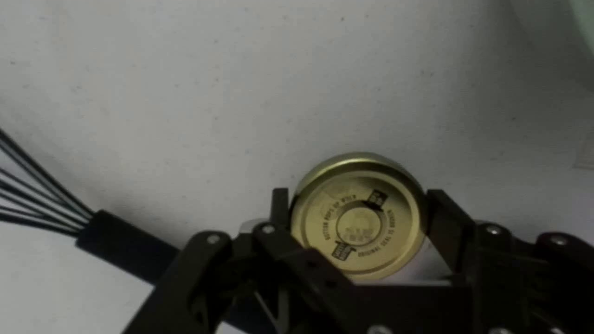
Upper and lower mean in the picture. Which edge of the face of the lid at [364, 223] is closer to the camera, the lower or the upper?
Upper.

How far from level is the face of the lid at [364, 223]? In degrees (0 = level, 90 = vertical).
4 deg.

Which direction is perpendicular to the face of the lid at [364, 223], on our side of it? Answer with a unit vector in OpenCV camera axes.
x=-0.07, y=0.30, z=-0.95

